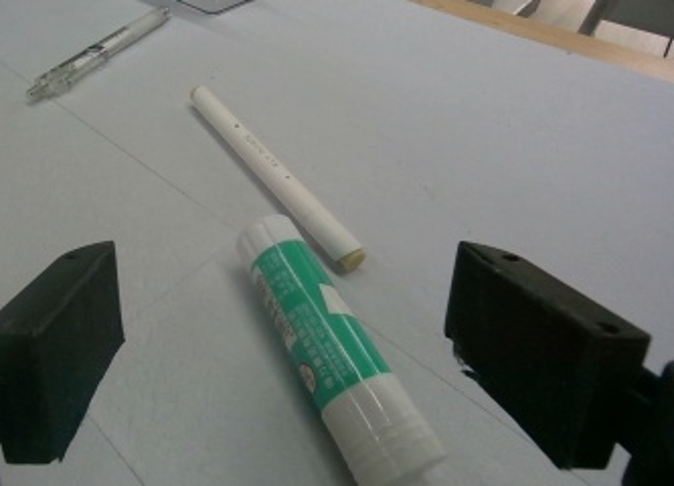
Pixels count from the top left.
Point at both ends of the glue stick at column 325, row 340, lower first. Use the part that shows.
column 404, row 483 and column 259, row 219
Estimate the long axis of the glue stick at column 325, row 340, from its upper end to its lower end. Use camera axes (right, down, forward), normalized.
[0.48, 0.73, -0.48]
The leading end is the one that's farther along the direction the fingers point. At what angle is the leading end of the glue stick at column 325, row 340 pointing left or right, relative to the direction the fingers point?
left by 26°
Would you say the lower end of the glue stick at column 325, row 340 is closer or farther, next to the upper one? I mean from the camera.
closer
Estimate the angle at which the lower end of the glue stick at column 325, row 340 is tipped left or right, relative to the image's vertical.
right by 29°
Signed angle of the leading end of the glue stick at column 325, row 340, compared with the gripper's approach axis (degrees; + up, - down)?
34
